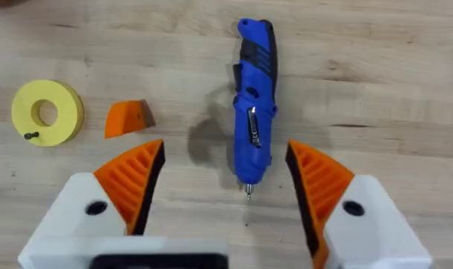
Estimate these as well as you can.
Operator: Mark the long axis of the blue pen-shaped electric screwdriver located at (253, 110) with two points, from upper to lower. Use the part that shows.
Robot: (259, 18) and (248, 198)
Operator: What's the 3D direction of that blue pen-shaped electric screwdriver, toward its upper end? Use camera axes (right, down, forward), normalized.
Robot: (0.06, -1.00, -0.05)
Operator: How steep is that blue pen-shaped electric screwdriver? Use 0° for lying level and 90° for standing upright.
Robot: 3°.
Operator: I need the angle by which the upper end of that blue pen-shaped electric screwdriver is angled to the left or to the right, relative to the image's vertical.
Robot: Right by 3°.
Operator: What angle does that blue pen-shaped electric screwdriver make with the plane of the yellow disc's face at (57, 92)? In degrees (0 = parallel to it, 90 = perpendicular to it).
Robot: 4°.
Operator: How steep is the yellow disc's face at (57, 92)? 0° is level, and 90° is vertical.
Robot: 0°.
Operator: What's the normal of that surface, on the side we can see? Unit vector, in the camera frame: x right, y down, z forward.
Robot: (0.01, 0.11, -0.99)
